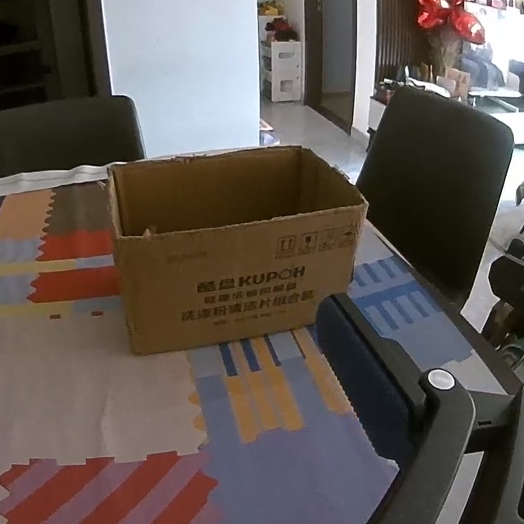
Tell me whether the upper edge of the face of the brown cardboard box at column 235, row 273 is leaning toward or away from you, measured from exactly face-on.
Toward me
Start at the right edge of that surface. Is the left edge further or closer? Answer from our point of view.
Closer
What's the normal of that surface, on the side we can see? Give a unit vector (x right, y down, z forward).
(0.31, 0.62, -0.72)
